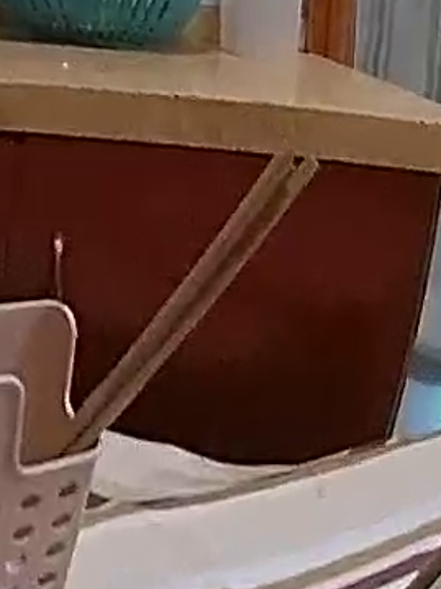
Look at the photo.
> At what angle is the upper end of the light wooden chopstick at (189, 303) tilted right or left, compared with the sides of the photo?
38 degrees right
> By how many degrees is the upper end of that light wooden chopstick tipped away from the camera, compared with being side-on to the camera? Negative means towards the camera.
-7
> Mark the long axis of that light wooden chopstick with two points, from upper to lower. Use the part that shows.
(303, 150) and (65, 449)
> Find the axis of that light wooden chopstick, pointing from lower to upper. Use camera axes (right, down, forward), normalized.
x=0.64, y=-0.76, z=-0.10
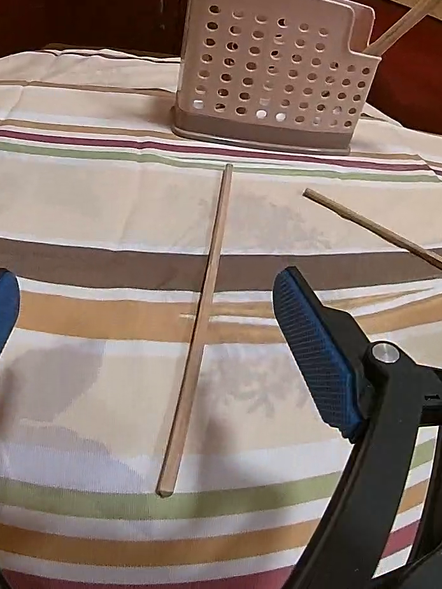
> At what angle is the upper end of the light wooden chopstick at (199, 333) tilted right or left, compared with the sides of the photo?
11 degrees right
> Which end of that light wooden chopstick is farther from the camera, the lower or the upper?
upper
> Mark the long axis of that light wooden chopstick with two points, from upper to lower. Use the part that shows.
(227, 164) and (161, 496)
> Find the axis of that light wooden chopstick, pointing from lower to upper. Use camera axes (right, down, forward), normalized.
x=0.10, y=-0.77, z=0.63
